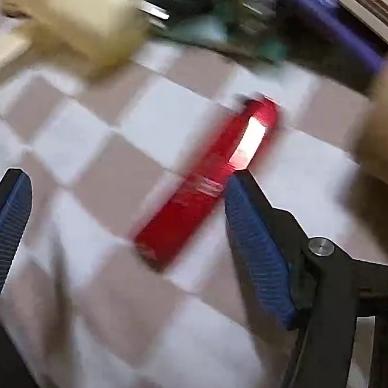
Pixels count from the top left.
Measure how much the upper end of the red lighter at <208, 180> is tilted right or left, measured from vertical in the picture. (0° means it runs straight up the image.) right by 38°
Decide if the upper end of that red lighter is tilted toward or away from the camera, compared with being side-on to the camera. away
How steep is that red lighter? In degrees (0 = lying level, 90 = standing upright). 3°
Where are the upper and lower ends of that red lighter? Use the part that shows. <269, 98> and <143, 259>
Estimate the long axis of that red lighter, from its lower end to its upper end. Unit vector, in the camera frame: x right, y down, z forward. [0.62, -0.78, 0.12]
